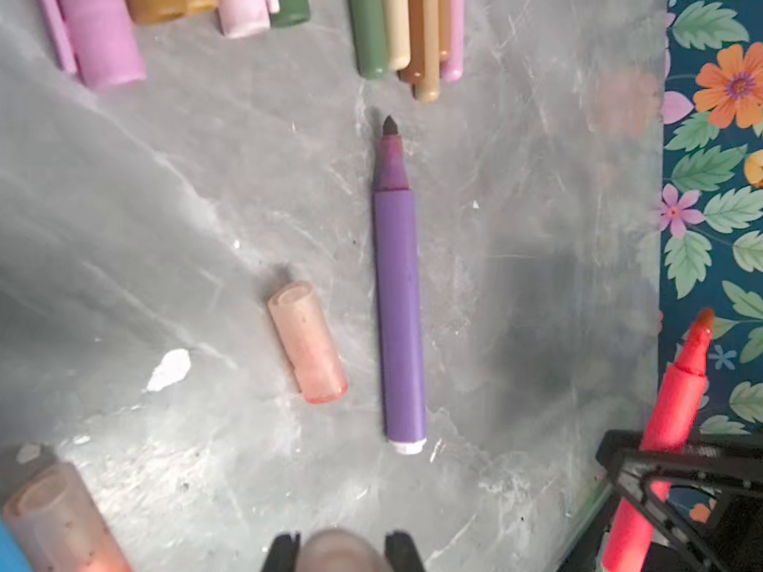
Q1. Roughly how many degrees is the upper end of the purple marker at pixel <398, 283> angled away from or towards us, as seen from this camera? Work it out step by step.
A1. Ends: upper <389, 116>; lower <406, 453>
Axis, lower to upper (right, down, forward): x=-0.06, y=-0.99, z=-0.15
Result: 9° towards us

